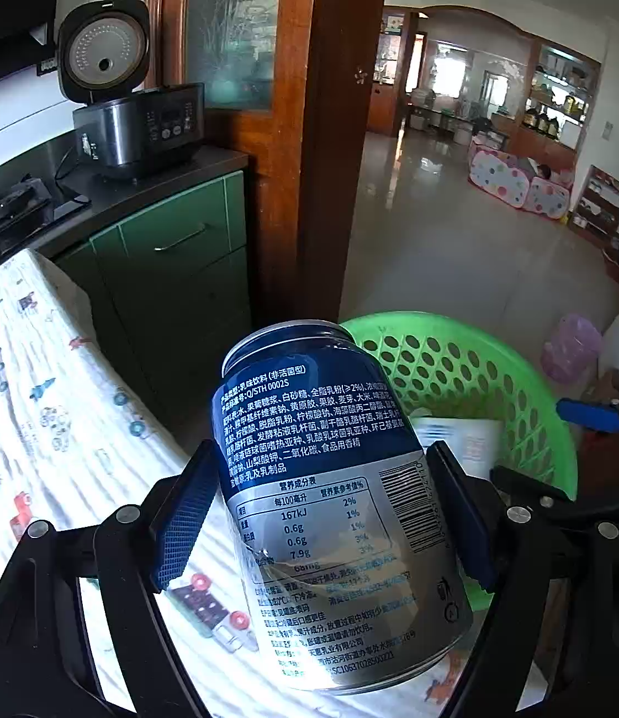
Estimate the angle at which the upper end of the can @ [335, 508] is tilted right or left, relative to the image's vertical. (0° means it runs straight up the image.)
13 deg left.

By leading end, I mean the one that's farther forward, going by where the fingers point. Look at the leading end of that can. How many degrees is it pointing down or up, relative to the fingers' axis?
44 deg up.

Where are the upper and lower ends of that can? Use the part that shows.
[293, 320] and [381, 688]

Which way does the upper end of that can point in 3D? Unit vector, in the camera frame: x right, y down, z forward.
[-0.19, -0.84, 0.50]

